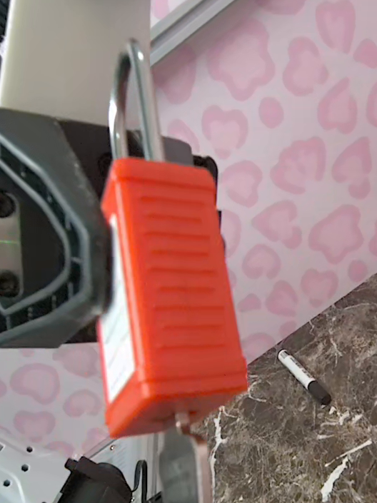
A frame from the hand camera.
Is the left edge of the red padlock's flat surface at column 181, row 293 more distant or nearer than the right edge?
nearer

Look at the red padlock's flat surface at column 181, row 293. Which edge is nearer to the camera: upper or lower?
lower

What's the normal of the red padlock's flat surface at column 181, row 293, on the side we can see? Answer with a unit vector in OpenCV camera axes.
[0.23, -0.46, -0.86]

